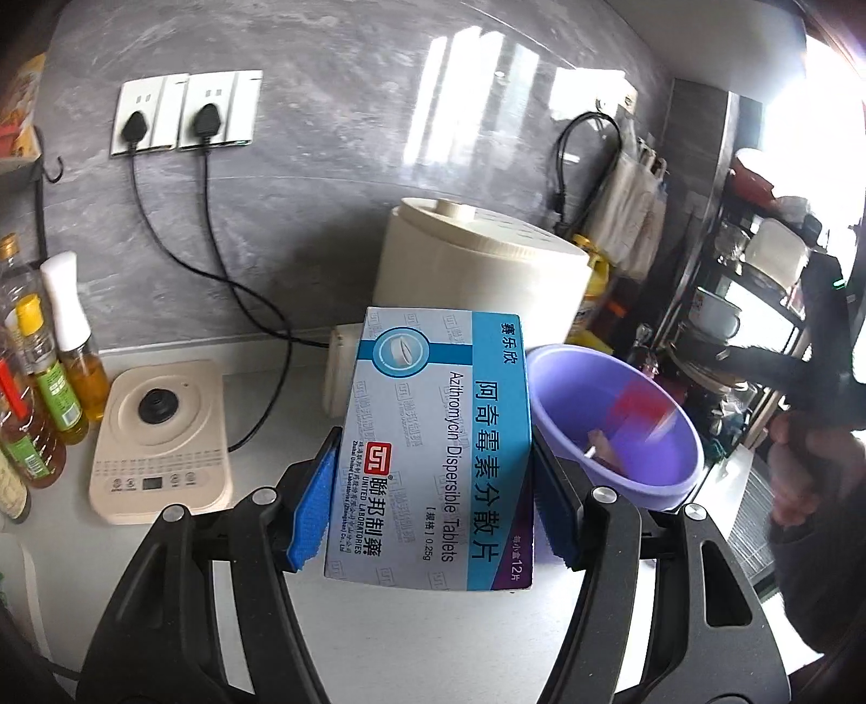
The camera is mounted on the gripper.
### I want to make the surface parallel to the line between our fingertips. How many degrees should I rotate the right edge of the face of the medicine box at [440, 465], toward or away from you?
Turn it 1° toward me.

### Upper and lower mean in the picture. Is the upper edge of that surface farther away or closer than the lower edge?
Farther away.

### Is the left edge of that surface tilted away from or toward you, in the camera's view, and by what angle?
3° toward.

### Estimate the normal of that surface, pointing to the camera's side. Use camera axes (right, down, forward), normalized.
(0.03, -0.51, -0.86)

